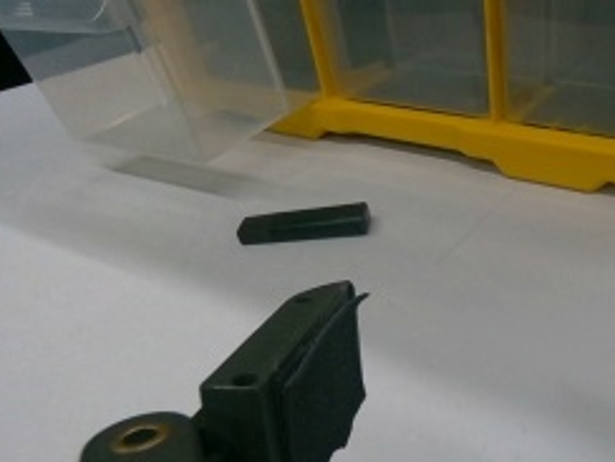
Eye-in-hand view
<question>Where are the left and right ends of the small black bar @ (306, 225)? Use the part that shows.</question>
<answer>(237, 231) and (370, 219)</answer>
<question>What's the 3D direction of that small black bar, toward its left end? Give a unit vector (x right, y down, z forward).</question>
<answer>x=-0.93, y=0.10, z=0.34</answer>
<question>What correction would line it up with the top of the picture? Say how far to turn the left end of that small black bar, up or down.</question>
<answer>Turn it 5 degrees up.</answer>
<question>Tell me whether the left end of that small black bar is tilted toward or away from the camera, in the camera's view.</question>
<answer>Away.</answer>
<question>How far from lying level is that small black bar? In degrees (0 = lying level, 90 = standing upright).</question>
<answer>1 degree.</answer>
